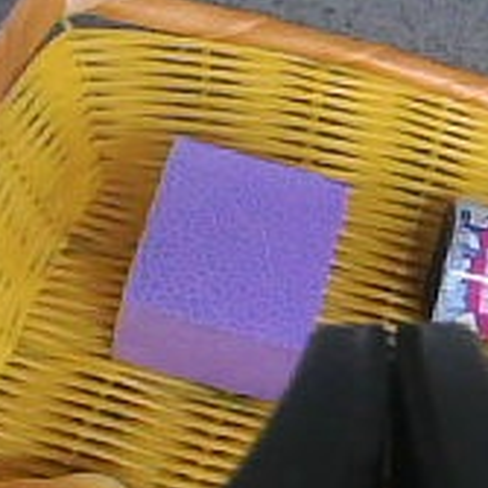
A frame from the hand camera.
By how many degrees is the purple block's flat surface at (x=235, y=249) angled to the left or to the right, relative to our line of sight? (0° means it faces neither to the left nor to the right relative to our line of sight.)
right by 7°

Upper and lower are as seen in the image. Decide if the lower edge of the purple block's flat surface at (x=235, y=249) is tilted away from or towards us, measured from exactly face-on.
towards

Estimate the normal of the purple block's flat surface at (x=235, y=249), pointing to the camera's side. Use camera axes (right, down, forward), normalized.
x=0.12, y=-0.39, z=-0.91

